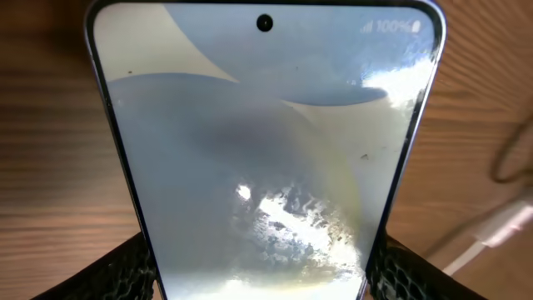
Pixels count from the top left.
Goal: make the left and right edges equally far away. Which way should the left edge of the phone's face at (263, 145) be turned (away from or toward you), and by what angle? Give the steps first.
Normal (right, down, forward): [-0.02, 0.46, -0.89]
Result: Turn it 2 degrees toward me.
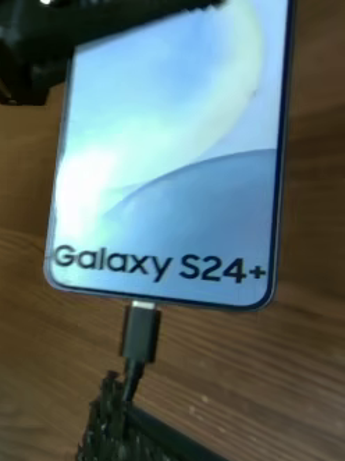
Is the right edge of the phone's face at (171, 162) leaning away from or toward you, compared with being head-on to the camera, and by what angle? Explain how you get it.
Normal (right, down, forward): [-0.04, -0.22, -0.98]
Result: 3 degrees toward me.
